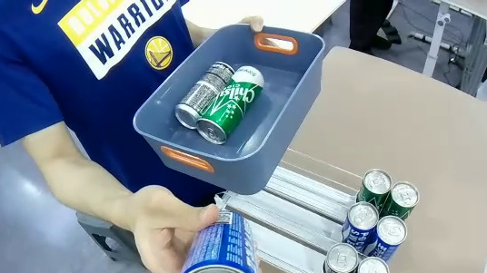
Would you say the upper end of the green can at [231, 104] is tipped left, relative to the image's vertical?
No
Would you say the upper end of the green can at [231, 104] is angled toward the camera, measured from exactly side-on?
No
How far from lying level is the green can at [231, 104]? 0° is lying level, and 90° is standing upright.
4 degrees
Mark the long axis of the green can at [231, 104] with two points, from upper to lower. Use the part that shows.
[257, 70] and [206, 139]
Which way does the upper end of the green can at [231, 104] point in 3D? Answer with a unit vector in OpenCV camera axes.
[0.50, -0.74, 0.45]
